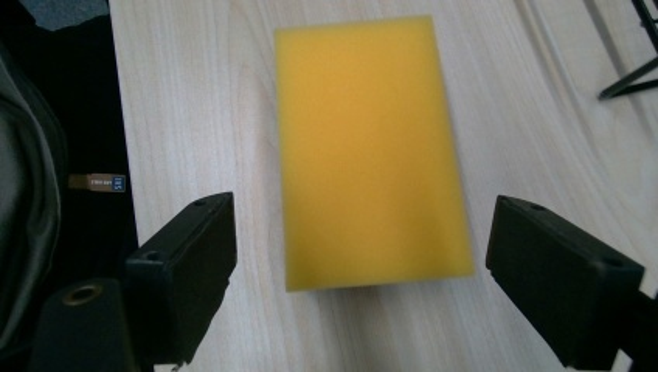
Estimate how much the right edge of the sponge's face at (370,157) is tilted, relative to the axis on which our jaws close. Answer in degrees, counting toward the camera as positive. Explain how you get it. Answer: Normal (right, down, forward): [-0.04, -0.20, -0.98]
Line between the fingertips: [1.00, 0.01, 0.01]
Result: 3
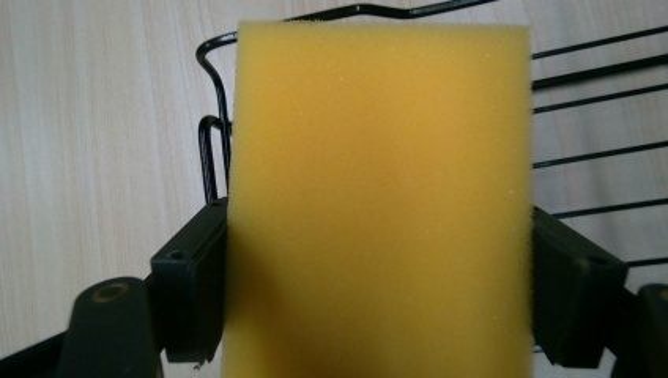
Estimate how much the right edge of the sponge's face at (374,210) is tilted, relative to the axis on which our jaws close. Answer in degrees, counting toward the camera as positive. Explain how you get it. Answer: Normal (right, down, forward): [-0.02, 0.00, -1.00]
Line between the fingertips: [1.00, 0.01, 0.01]
Result: 2
